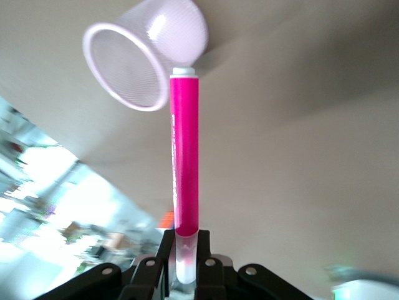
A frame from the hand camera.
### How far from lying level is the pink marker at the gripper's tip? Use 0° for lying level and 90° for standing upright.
31 degrees

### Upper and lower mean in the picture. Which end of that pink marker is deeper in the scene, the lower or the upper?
lower

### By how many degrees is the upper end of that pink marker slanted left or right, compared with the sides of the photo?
1 degree left

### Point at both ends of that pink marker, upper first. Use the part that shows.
[183, 67] and [187, 283]

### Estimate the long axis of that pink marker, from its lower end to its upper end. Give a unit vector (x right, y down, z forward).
[0.00, -0.95, -0.30]

